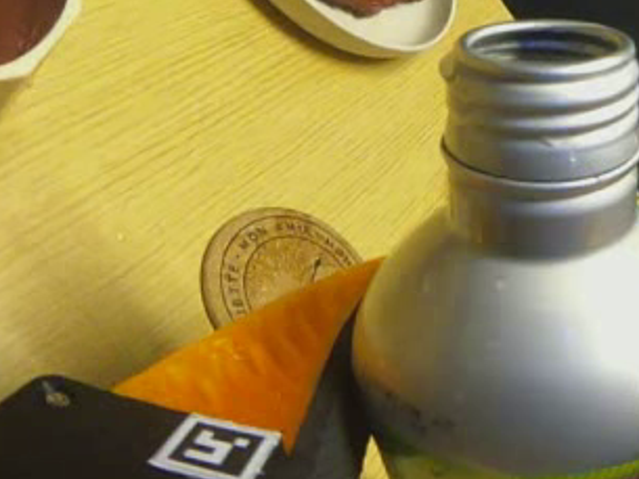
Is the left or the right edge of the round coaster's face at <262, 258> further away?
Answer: the right edge
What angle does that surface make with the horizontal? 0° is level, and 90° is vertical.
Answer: 1°
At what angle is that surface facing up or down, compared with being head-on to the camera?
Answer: 22° up
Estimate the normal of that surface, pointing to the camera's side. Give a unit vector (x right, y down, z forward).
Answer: (0.58, -0.35, -0.74)
